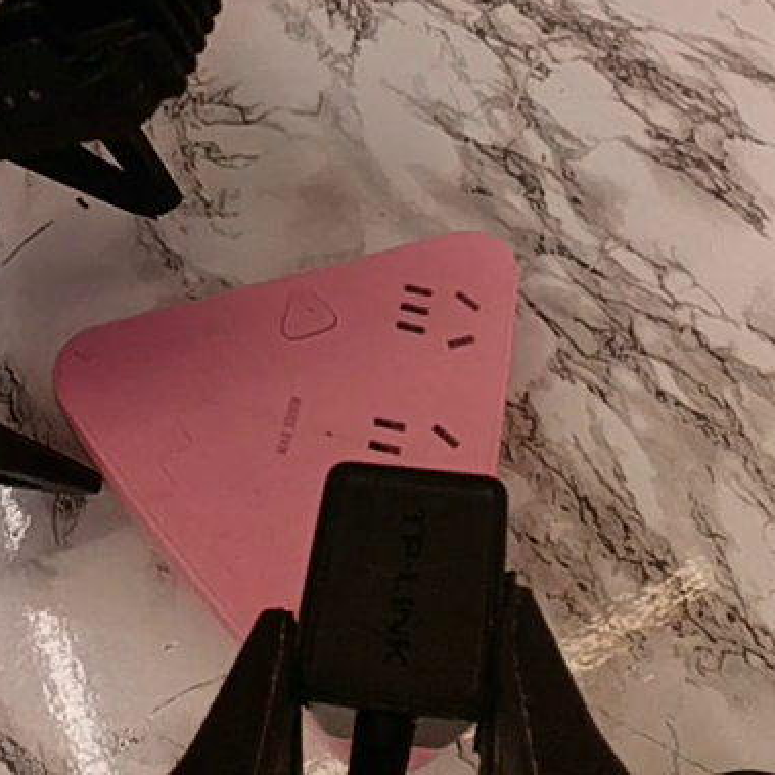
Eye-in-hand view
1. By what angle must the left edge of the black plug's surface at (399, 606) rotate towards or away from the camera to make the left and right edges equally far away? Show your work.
Normal (right, down, forward): (-0.03, -0.55, -0.84)
Result: turn it 1 degree towards the camera
